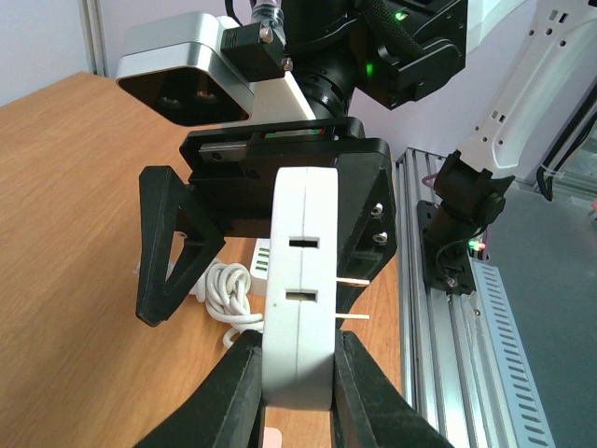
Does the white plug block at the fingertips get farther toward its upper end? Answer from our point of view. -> yes
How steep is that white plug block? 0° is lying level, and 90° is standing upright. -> 30 degrees
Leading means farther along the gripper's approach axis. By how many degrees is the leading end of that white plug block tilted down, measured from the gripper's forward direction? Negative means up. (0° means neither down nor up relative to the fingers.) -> -44
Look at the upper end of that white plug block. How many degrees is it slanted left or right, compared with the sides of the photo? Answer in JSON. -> {"direction": "right", "degrees": 3}
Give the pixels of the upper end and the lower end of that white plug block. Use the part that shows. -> (307, 167) and (295, 408)
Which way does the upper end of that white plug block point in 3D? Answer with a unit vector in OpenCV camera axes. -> x=0.05, y=-0.94, z=0.33
